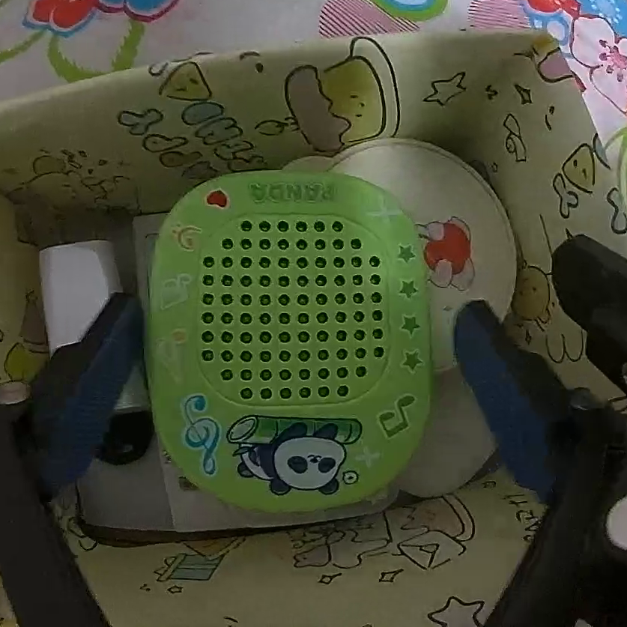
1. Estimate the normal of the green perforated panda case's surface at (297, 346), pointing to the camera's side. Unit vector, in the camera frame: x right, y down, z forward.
[0.10, -0.06, -0.99]
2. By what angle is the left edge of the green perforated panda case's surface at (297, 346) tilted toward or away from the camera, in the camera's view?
4° toward the camera
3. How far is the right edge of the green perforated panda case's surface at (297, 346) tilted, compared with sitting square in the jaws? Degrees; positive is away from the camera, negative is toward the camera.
3
